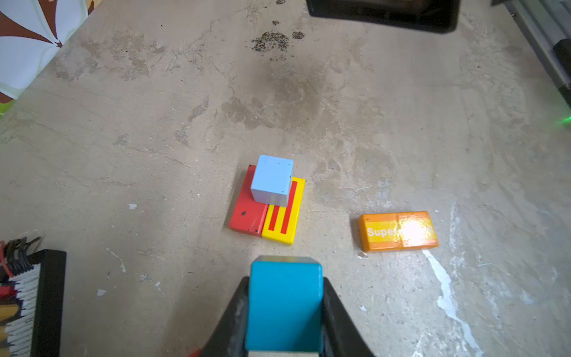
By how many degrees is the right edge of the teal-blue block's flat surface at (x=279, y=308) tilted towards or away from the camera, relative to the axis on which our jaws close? 0 degrees
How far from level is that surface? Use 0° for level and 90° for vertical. 14 degrees
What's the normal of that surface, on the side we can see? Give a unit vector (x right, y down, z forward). x=0.01, y=-0.20, z=-0.98
